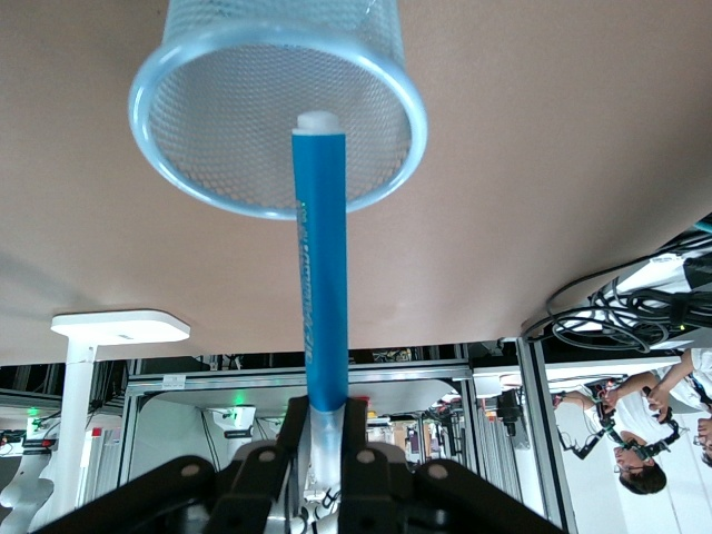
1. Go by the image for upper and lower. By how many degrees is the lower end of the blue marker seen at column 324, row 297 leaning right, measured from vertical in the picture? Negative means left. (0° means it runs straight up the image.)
2
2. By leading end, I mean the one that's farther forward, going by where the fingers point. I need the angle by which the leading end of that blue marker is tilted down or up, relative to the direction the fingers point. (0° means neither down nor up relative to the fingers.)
Down by 72°
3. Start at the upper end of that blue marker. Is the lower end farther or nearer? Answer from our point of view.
Farther
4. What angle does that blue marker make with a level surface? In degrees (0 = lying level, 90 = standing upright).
43°
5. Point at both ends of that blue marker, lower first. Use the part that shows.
column 330, row 493 and column 318, row 111
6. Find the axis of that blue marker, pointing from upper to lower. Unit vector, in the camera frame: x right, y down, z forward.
x=0.00, y=0.91, z=0.41
